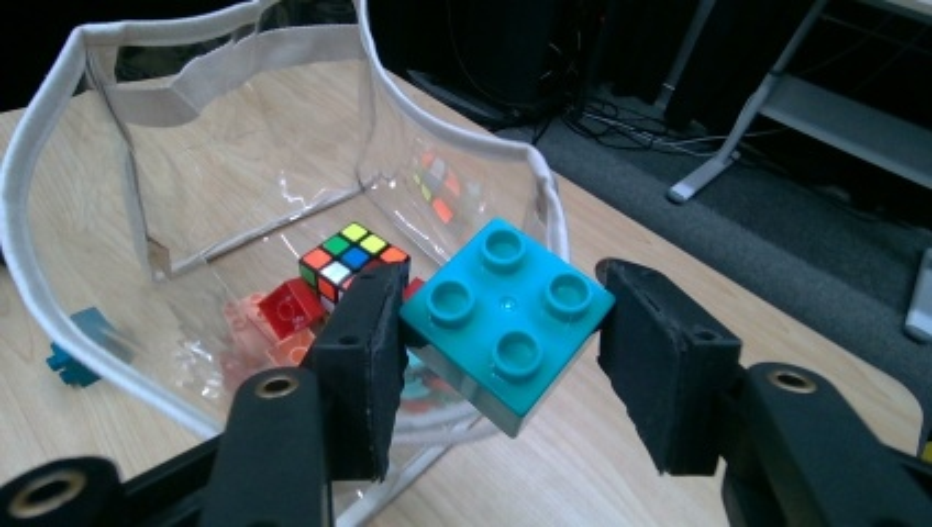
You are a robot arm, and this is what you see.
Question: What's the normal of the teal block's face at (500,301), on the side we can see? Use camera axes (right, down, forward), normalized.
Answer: [-0.02, -0.51, -0.86]

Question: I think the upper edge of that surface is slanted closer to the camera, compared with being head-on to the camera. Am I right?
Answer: No.

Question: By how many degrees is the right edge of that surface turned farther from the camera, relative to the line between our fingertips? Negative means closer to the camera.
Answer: -2

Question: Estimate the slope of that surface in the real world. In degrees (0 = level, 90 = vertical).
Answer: 16°.

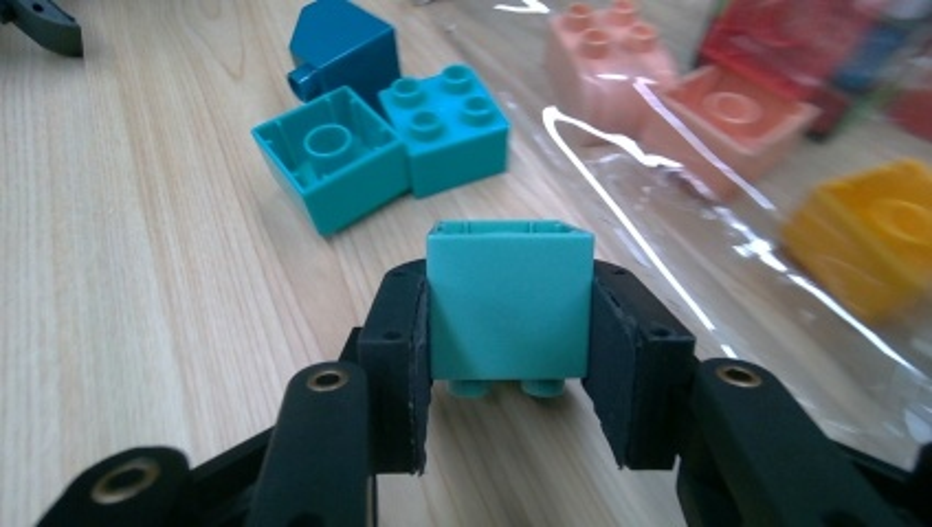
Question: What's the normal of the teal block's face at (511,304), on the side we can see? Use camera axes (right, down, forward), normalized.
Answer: [-0.02, 0.12, -0.99]

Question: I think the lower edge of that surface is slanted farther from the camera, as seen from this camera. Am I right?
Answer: Yes.

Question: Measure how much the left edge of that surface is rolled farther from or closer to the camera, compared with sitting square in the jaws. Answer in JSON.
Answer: {"direction": "farther", "degrees": 1}

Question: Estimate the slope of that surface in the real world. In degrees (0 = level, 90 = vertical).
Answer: 40°.

